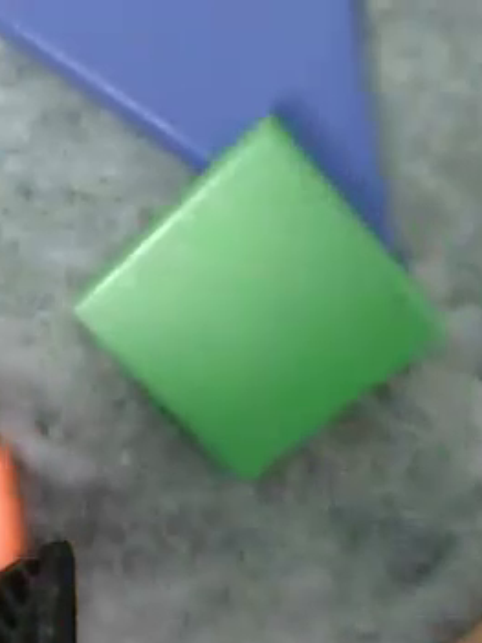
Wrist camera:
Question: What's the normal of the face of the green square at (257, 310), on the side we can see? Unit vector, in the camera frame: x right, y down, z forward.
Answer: [-0.02, 0.23, -0.97]

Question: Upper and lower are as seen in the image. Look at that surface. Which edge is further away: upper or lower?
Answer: lower

